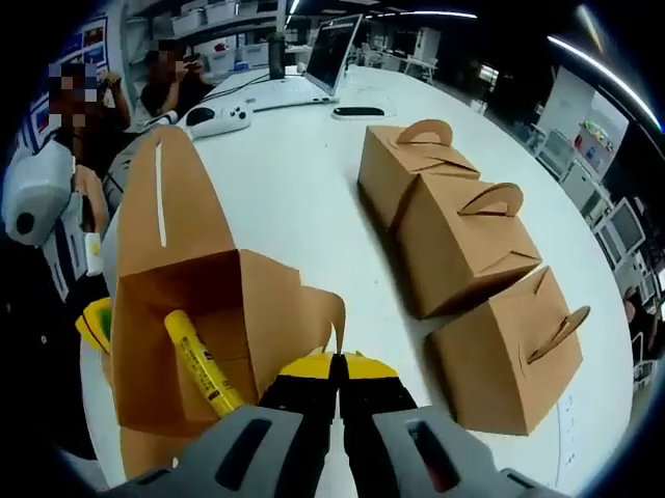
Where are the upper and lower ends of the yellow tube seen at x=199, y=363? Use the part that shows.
x=172, y=311 and x=233, y=410
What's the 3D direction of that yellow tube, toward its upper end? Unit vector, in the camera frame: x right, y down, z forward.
x=-0.70, y=-0.62, z=0.36
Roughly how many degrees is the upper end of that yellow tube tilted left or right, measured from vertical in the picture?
32 degrees left
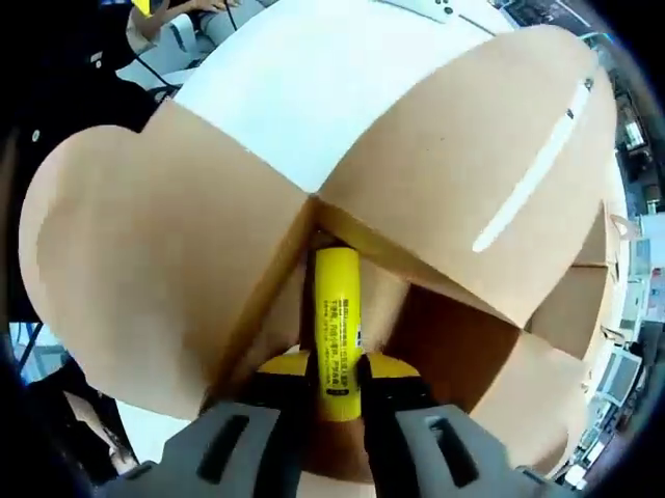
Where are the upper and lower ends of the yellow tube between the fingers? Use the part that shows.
x=336, y=248 and x=340, y=421
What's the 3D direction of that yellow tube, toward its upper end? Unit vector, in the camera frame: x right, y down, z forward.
x=-0.02, y=-0.98, z=0.18
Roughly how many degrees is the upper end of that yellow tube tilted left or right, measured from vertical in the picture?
1 degree left
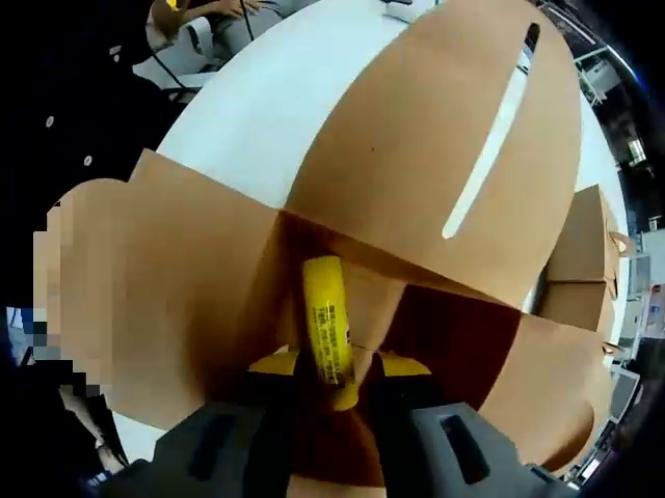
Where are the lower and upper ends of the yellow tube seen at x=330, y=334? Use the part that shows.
x=343, y=410 and x=319, y=257
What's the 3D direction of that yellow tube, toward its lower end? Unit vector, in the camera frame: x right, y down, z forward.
x=0.13, y=0.99, z=-0.09
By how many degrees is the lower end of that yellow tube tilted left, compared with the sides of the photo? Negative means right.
-9
